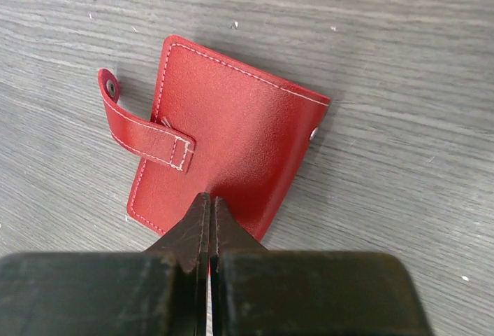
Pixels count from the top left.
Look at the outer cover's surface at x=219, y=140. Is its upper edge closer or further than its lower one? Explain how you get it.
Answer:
Normal (right, down, forward): [-0.32, 0.24, -0.92]
Result: closer
